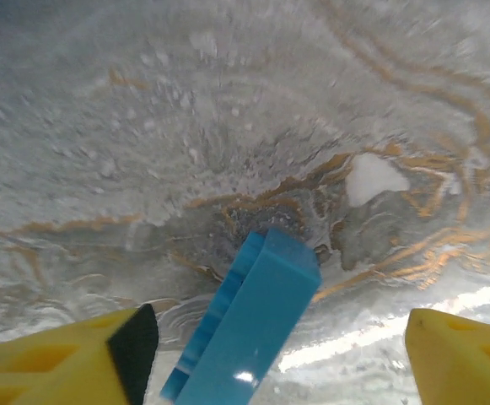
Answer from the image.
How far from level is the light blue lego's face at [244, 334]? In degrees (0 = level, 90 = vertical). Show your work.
Normal (right, down, forward): x=-0.11, y=0.15, z=-0.98
Up: x=-0.14, y=0.12, z=-0.98
Result: 2°.
